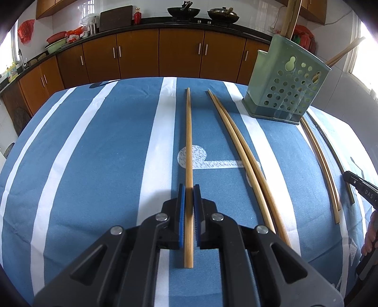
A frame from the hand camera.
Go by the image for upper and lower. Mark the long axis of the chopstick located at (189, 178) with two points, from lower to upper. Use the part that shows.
(189, 268) and (188, 87)
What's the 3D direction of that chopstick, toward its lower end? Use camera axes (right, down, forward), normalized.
[0.00, 0.77, -0.64]
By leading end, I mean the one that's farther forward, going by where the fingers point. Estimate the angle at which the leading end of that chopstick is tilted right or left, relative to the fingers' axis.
0 degrees
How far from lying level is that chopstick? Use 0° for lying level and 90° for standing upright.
1 degree
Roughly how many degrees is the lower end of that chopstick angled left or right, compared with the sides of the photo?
0 degrees
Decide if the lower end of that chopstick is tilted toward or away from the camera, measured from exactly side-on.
toward
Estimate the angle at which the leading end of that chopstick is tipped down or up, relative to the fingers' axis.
35 degrees up
